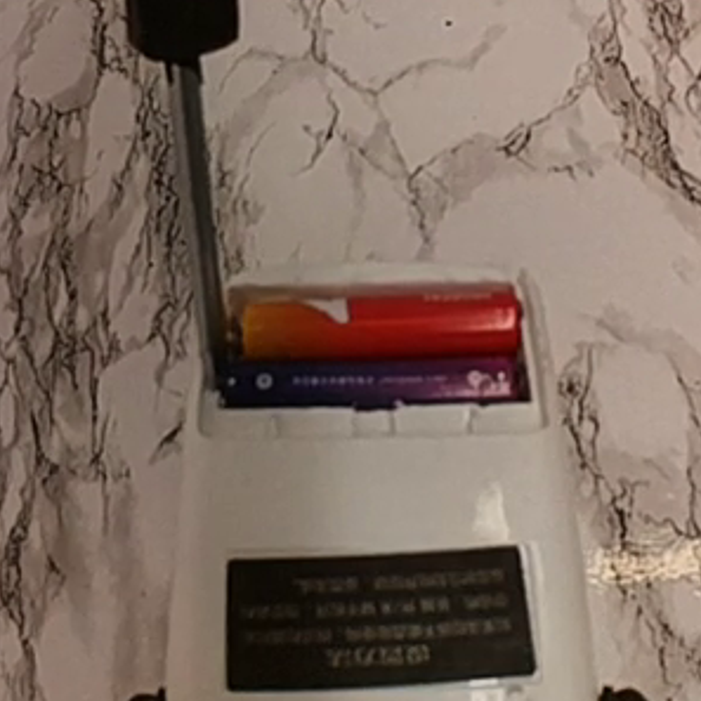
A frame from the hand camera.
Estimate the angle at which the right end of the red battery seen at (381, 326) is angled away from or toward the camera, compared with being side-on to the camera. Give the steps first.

Ends: right (521, 319); left (241, 334)
Axis, left to right (right, down, forward): (1.00, -0.05, 0.01)
Result: away from the camera by 3 degrees

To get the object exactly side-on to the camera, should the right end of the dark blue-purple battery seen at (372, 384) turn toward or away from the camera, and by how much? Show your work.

Ends: right (524, 378); left (220, 389)
Axis, left to right (right, down, forward): (1.00, -0.03, 0.04)
Result: turn it toward the camera by 4 degrees

